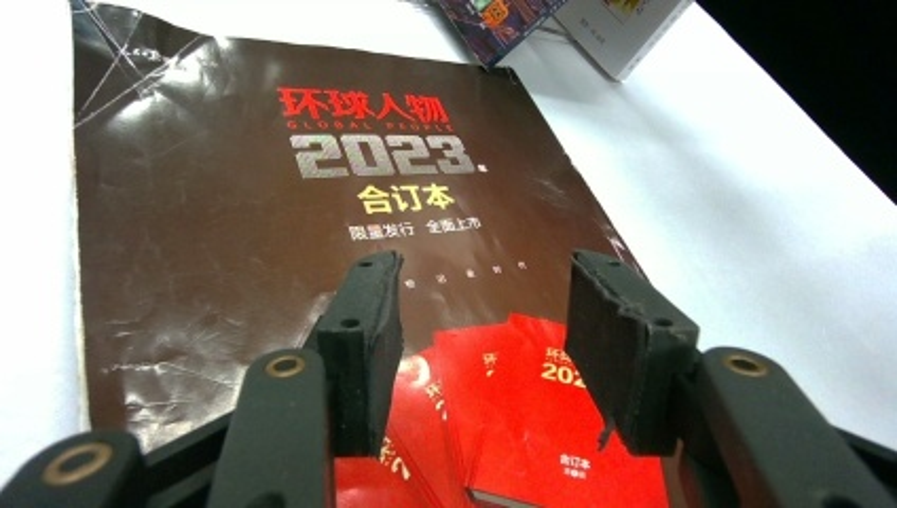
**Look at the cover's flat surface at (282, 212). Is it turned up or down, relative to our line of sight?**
Up.

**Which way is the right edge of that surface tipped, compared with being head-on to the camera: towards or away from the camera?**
Away from the camera.

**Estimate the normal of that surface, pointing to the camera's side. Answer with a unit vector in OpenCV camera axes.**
x=0.39, y=-0.54, z=-0.75

